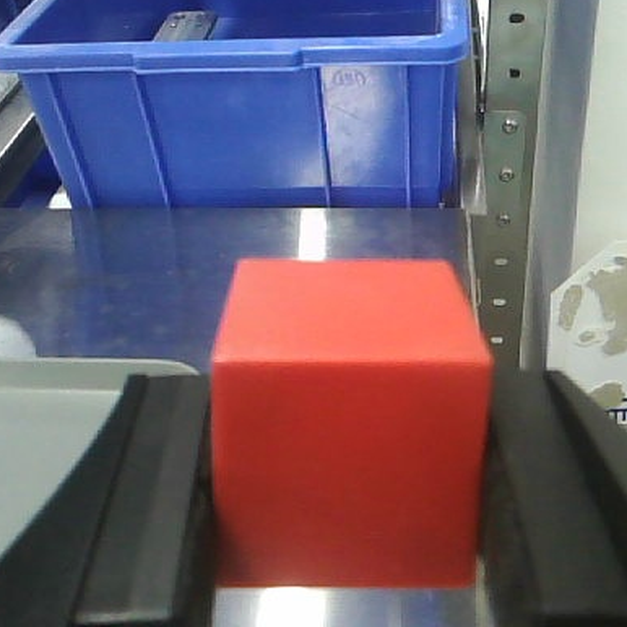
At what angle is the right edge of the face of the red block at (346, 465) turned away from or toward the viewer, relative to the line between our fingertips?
5 deg away.

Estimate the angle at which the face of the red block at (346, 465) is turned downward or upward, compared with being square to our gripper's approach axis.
4 deg down.

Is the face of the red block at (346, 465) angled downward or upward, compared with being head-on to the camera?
Down.

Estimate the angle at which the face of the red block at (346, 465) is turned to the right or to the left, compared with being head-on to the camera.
8 deg right.

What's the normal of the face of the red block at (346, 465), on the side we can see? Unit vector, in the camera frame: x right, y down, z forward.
[0.06, 0.53, -0.84]

